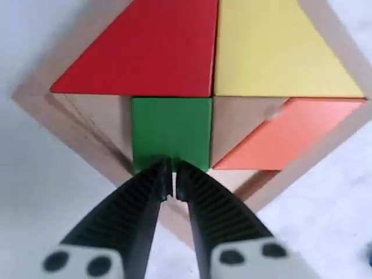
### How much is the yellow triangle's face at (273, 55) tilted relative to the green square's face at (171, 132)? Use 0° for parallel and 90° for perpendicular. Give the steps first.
Normal (right, down, forward): x=0.04, y=0.25, z=-0.97
Other normal: x=0.05, y=0.28, z=-0.96
Result: 2°

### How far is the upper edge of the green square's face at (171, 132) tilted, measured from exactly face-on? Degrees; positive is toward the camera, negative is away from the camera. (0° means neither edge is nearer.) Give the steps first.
Normal (right, down, forward): x=0.05, y=0.28, z=-0.96
Result: 15

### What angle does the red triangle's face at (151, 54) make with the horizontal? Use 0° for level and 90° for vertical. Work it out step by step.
Normal (right, down, forward): x=0.05, y=0.22, z=-0.97
Up: x=0.09, y=0.20, z=-0.98
Result: 3°

